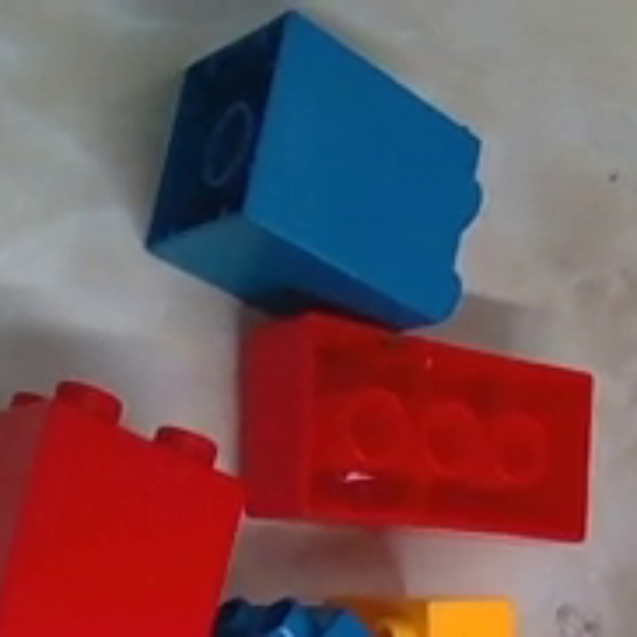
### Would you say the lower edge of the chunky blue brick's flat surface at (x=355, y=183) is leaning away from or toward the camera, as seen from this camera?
Toward the camera.

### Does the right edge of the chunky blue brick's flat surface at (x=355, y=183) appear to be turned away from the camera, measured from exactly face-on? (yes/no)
Yes.

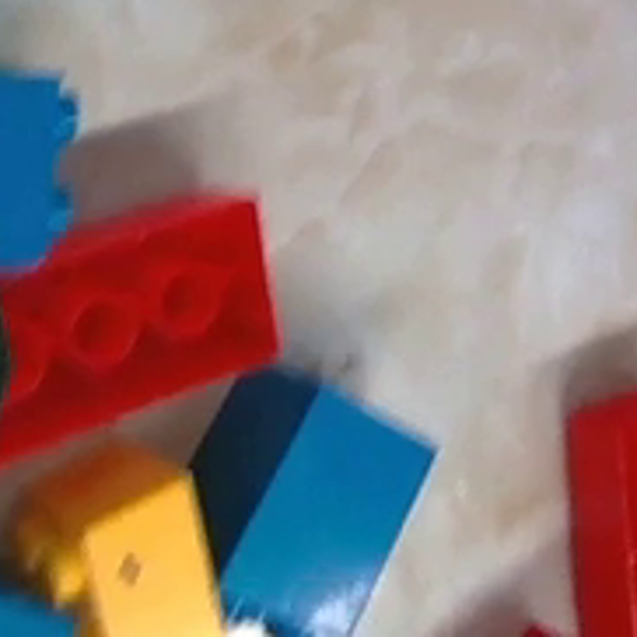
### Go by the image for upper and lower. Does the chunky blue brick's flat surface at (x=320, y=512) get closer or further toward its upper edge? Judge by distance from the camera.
Closer.

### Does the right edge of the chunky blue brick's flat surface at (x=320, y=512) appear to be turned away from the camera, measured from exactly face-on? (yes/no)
Yes.

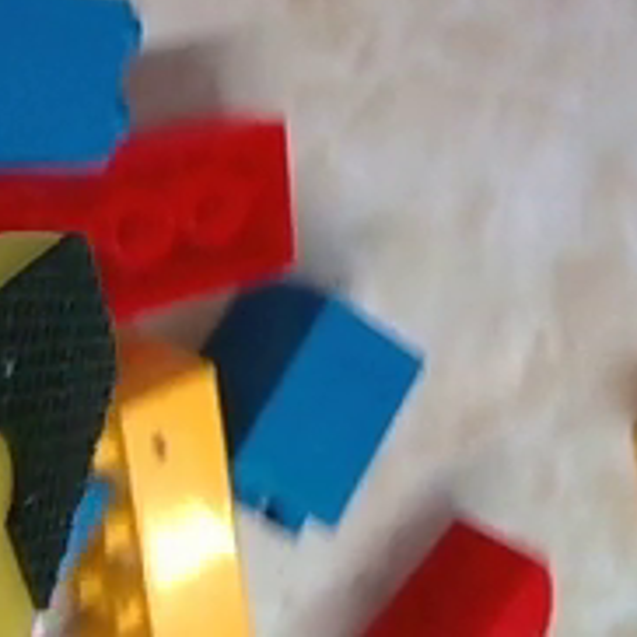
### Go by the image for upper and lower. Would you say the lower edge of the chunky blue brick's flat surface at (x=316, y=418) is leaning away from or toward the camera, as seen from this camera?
Away from the camera.

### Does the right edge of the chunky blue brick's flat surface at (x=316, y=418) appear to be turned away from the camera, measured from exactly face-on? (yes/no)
Yes.

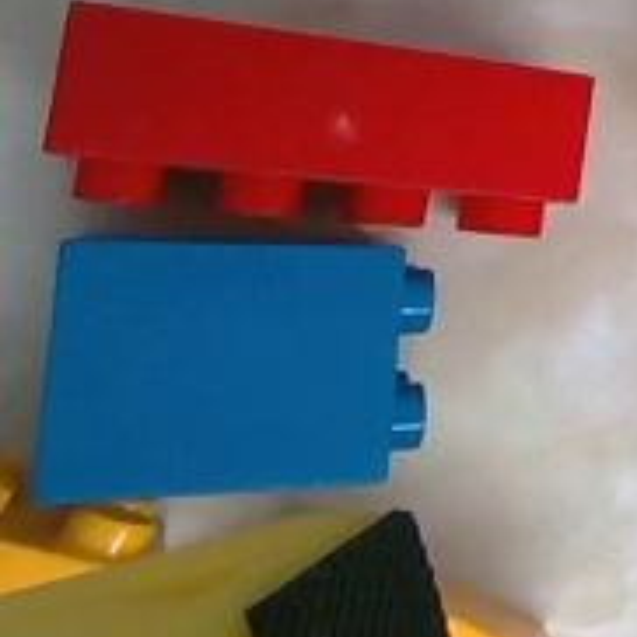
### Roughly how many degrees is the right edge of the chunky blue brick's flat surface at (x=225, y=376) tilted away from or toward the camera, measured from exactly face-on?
1 degree away from the camera.

